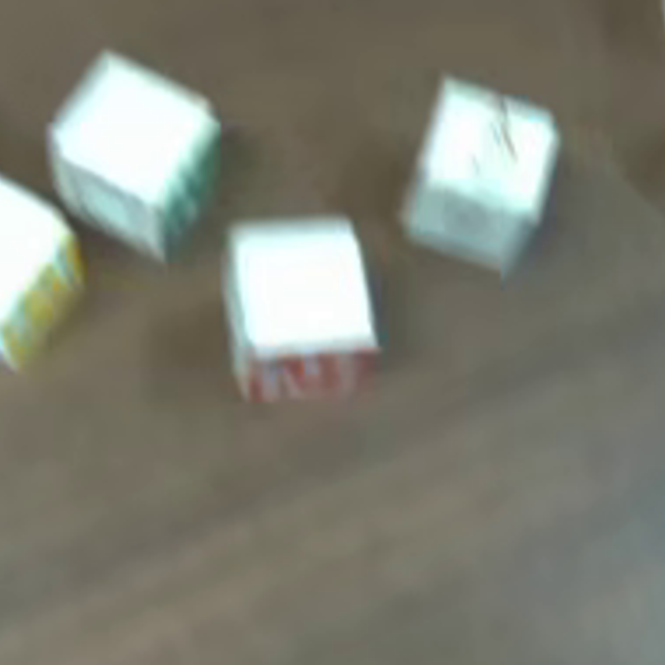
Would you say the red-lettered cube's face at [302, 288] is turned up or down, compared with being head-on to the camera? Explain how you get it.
Normal (right, down, forward): x=0.13, y=-0.40, z=-0.91
Result: Up.
